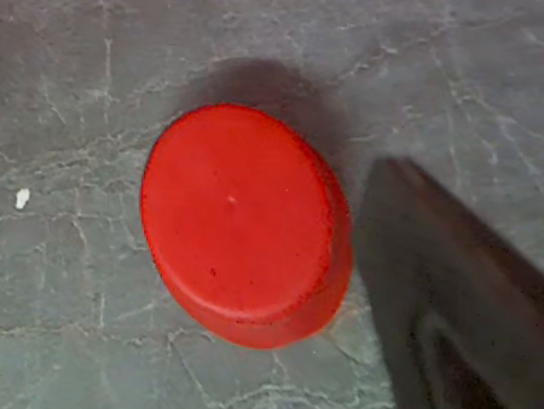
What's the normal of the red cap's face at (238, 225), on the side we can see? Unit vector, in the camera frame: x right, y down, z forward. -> x=-0.09, y=-0.14, z=-0.99
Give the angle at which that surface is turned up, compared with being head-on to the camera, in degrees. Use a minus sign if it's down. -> 7
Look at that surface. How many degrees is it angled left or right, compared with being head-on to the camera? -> 7 deg left
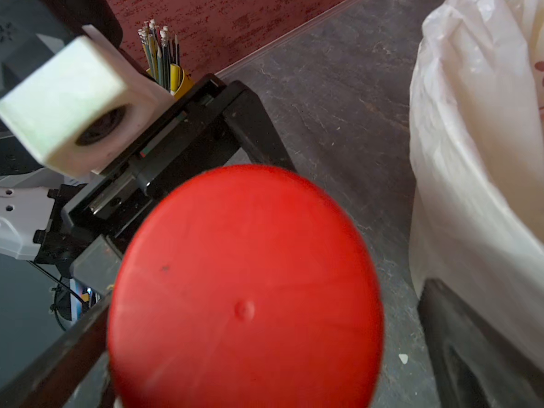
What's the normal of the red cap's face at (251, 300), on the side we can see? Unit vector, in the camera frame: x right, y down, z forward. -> x=0.00, y=-0.11, z=-0.99
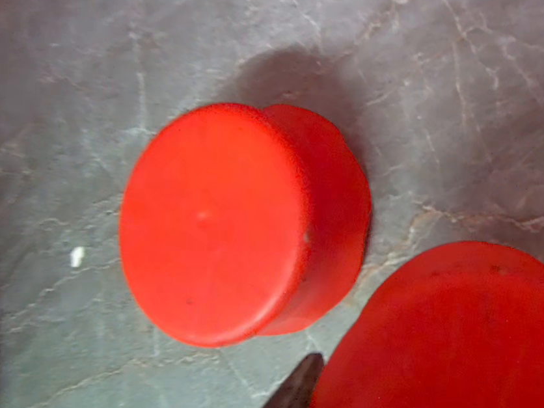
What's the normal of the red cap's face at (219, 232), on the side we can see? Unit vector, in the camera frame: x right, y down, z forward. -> x=-0.59, y=0.01, z=-0.81
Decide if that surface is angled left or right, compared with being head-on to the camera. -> left
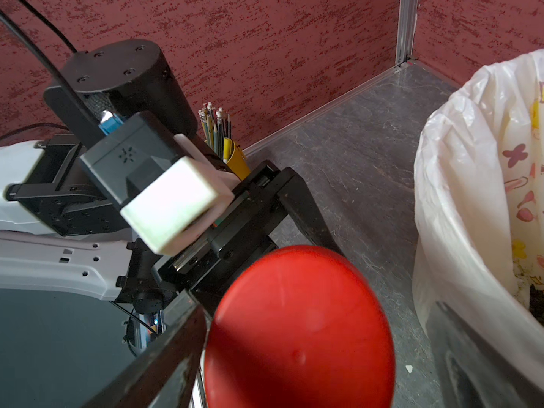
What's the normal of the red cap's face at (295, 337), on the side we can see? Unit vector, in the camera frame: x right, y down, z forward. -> x=-0.16, y=-0.06, z=-0.98
